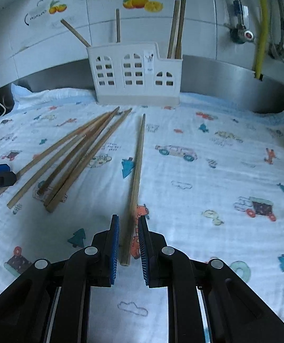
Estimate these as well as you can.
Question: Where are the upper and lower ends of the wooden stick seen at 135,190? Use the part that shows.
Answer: 144,114 and 124,265

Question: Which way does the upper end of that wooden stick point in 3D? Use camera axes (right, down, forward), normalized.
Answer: (0.07, -0.71, 0.70)

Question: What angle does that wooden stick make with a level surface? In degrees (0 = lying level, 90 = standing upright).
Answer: 1 degree

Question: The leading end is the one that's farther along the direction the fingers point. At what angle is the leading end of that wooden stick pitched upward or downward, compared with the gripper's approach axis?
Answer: Upward by 34 degrees

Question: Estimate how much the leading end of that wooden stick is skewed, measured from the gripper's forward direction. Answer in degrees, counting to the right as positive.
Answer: 9

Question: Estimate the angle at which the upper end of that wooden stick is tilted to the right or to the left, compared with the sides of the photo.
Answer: To the right by 7 degrees

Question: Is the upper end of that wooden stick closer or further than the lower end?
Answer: Further

